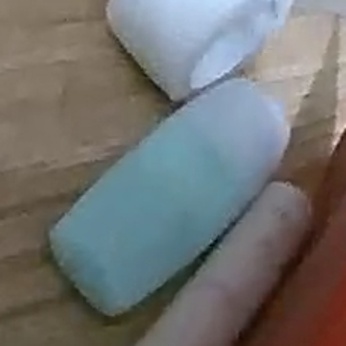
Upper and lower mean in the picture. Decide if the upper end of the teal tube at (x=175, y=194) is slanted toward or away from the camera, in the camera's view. Away
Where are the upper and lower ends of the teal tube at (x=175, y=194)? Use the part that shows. (x=269, y=92) and (x=75, y=292)
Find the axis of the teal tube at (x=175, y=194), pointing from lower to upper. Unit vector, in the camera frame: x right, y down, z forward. x=0.52, y=-0.49, z=0.70
